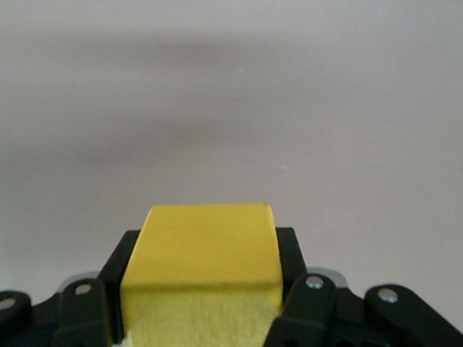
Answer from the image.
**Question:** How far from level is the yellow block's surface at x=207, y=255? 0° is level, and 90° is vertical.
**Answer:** 86°

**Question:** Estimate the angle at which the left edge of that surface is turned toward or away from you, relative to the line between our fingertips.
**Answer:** 2° away from me

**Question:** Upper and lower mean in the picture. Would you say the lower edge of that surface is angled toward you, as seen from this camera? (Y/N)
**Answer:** Y

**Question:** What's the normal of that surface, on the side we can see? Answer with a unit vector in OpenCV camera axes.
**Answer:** [-0.05, -0.87, -0.49]

